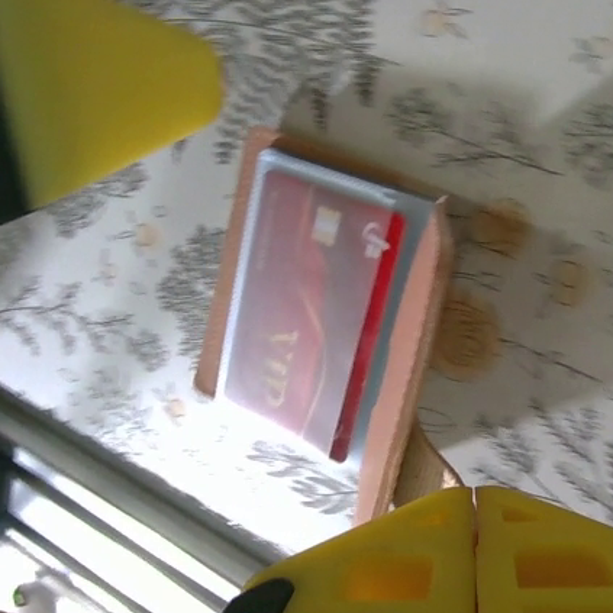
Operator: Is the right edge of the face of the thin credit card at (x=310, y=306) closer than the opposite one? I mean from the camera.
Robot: Yes.
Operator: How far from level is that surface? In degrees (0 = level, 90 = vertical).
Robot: 0 degrees.
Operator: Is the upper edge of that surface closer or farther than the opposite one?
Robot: Closer.
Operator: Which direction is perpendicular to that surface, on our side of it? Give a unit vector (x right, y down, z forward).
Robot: x=-0.59, y=0.16, z=-0.79
